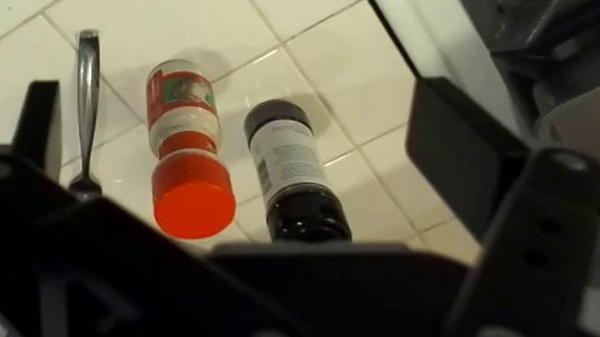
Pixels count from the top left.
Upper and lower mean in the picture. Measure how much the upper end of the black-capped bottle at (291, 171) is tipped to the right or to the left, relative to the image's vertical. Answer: Left by 14 degrees
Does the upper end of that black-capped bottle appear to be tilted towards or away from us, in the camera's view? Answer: Away
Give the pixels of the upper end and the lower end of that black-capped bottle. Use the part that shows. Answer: (273, 99) and (310, 249)
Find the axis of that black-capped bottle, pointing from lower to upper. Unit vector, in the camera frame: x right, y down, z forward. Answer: x=-0.16, y=-0.70, z=0.70
